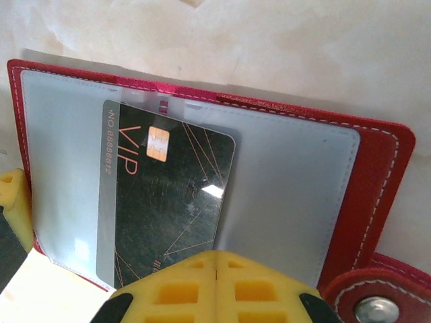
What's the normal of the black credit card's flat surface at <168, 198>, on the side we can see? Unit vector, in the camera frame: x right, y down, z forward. [-0.37, 0.21, -0.90]
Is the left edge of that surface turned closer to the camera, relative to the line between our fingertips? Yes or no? no
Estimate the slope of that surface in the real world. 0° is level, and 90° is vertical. 1 degree
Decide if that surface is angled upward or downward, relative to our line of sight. down
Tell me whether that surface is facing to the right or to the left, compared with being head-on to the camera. left
